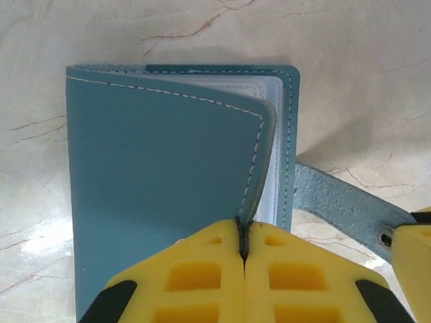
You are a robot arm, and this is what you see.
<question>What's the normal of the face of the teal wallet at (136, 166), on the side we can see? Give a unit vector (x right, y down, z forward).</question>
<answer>x=-0.31, y=0.31, z=-0.90</answer>
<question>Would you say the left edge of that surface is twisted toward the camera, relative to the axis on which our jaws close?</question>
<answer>no</answer>
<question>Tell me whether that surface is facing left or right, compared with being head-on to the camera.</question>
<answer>left</answer>
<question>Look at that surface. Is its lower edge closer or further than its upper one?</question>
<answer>further</answer>
